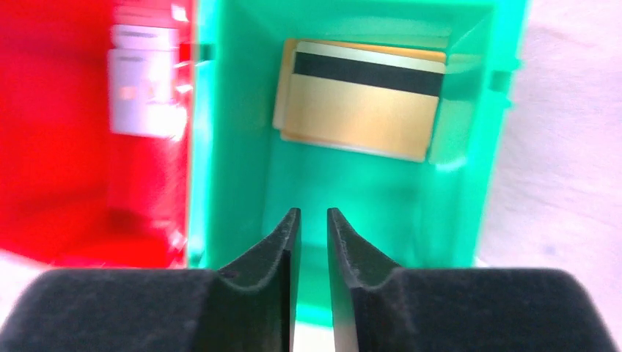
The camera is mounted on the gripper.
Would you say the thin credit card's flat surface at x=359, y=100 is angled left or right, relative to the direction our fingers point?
Left.
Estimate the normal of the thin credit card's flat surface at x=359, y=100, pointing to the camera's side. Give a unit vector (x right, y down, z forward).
x=-0.17, y=0.16, z=-0.97
